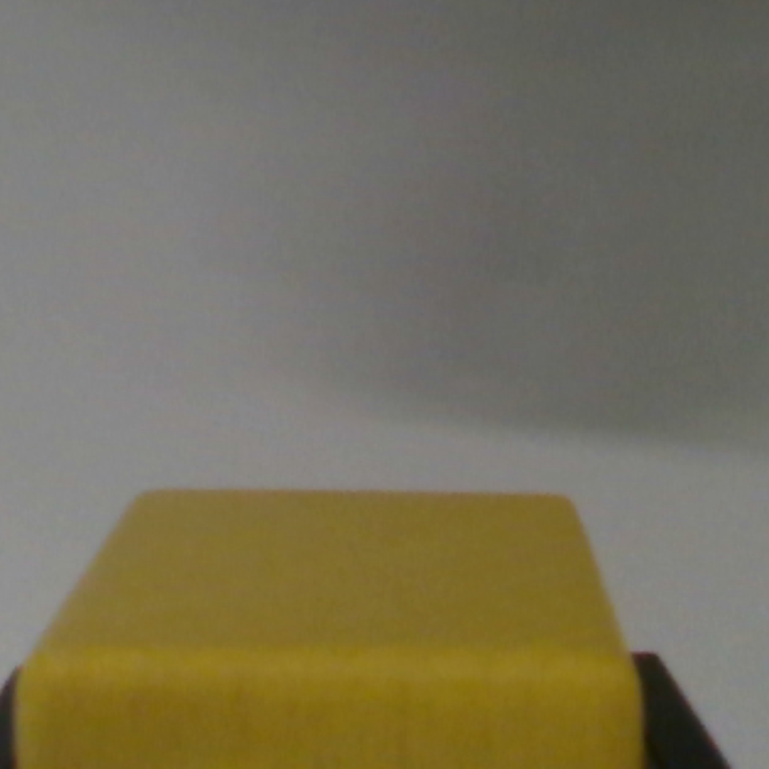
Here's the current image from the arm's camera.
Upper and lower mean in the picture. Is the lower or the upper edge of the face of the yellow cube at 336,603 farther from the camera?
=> The upper edge.
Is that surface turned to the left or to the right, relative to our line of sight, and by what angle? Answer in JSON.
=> {"direction": "none", "degrees": 0}
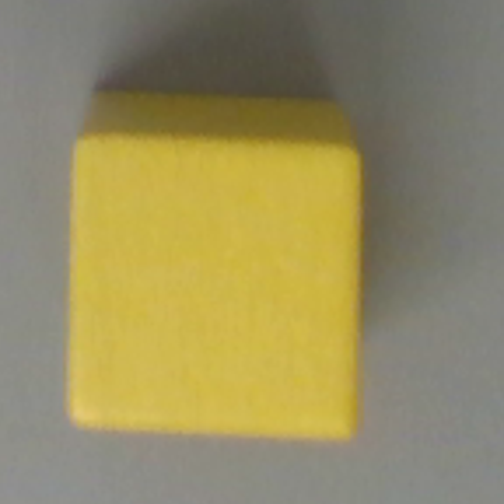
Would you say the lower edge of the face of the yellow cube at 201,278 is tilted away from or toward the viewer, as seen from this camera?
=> Away.
